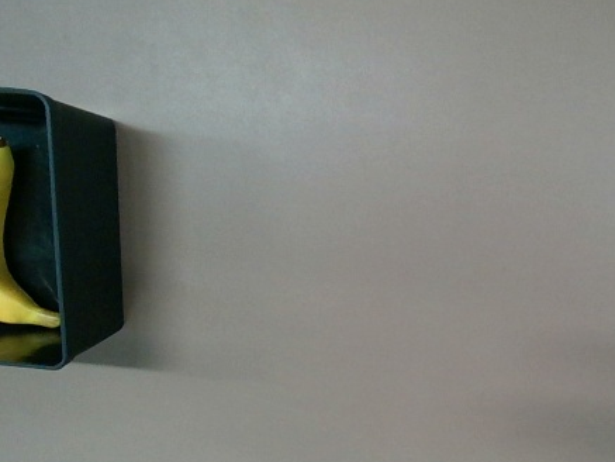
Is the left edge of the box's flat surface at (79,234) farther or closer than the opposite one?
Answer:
closer
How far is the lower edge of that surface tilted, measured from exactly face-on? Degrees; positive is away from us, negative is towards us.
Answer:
5
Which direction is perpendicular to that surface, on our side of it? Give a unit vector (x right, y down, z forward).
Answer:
(0.98, 0.06, -0.17)
